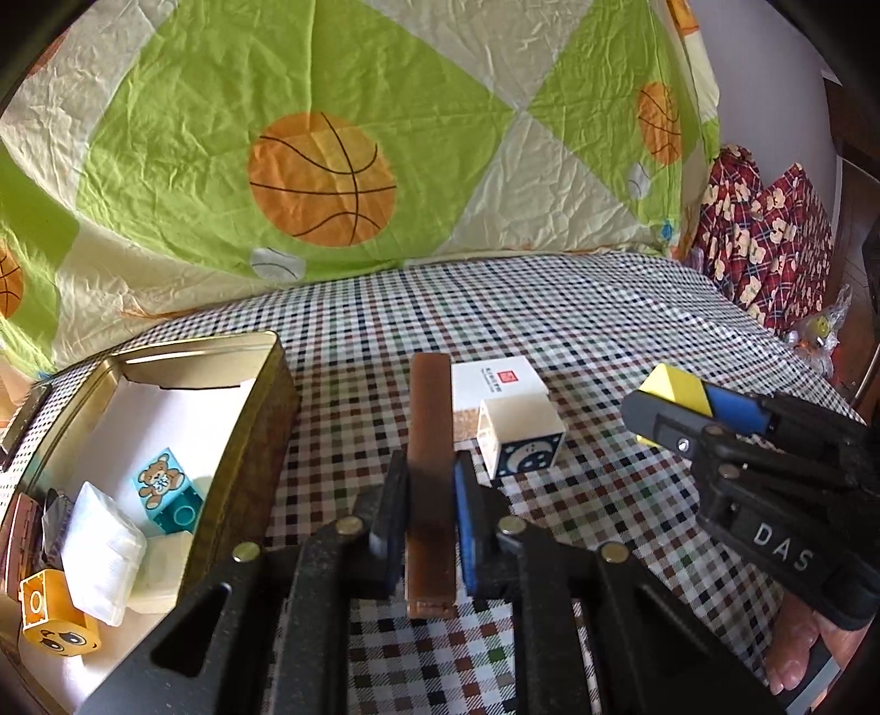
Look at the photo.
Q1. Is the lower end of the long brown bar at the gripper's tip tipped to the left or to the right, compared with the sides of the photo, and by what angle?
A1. 0 degrees

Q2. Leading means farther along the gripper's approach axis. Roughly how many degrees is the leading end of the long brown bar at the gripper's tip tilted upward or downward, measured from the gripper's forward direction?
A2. up by 39 degrees

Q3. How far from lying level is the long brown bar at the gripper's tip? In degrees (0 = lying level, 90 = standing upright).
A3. 16 degrees

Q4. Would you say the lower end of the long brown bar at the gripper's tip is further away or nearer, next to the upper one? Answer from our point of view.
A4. nearer

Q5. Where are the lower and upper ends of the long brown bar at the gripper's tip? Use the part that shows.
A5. (x=431, y=619) and (x=433, y=352)

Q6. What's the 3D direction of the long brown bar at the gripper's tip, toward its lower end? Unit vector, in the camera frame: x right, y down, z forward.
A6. x=0.01, y=0.78, z=-0.62

